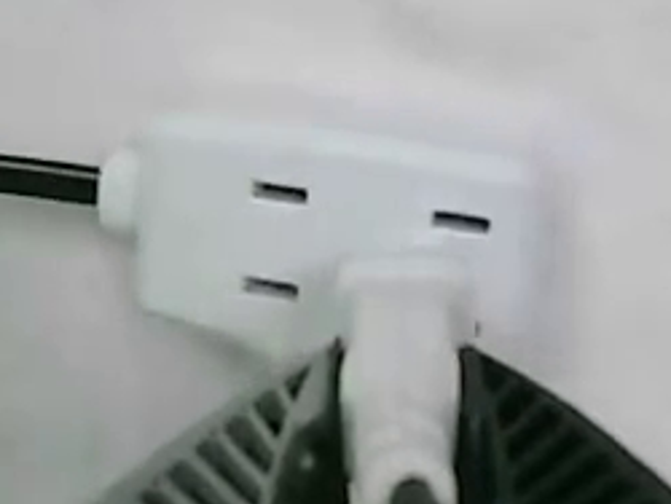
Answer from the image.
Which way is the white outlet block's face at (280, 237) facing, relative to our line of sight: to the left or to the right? left
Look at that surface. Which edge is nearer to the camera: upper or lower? upper
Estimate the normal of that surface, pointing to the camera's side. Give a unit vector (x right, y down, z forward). x=-0.24, y=0.23, z=-0.94
